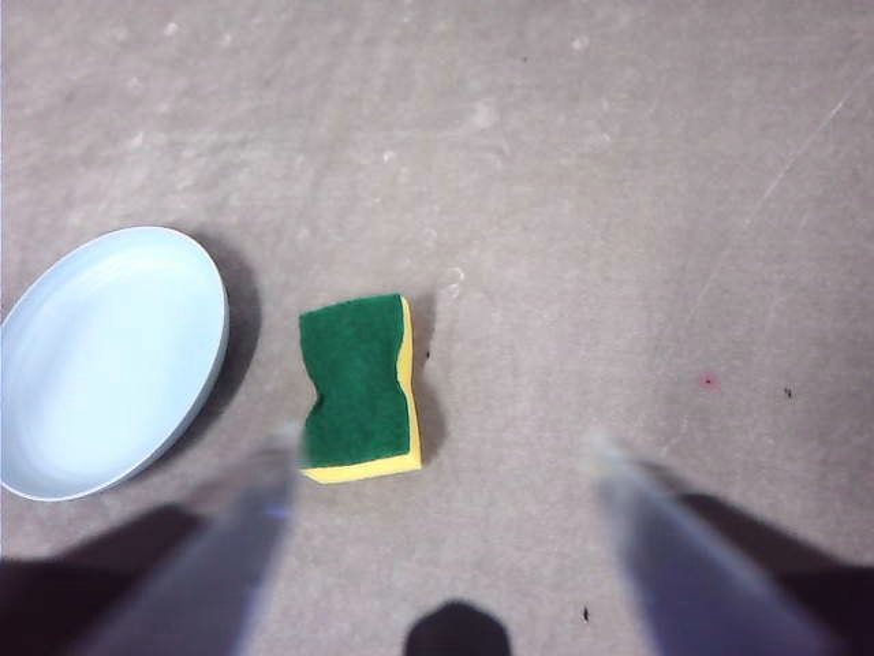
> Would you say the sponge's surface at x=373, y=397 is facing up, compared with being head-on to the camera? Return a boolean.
true
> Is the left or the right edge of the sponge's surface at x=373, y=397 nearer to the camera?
right
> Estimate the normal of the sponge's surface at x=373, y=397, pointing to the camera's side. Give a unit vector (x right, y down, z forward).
x=-0.31, y=-0.35, z=-0.88
